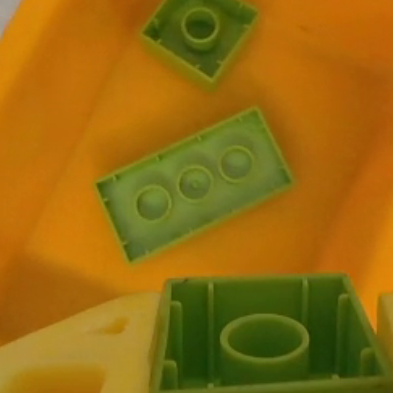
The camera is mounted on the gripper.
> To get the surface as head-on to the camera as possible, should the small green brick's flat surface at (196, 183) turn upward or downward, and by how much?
Turn it 5° down
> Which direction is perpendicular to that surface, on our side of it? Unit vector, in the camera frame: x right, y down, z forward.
x=-0.01, y=-0.07, z=-1.00
